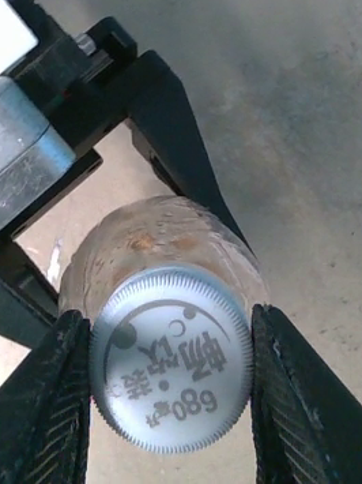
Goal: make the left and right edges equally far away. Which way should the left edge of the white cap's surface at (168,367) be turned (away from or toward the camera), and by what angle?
turn it 1° away from the camera

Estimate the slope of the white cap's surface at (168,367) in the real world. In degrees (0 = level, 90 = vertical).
7°

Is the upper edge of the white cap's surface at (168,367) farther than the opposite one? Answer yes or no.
no

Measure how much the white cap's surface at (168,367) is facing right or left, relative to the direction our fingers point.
2° right

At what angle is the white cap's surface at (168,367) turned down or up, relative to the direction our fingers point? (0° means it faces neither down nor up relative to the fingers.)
32° up

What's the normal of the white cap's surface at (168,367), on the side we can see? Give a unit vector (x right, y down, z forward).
x=0.04, y=0.09, z=-1.00

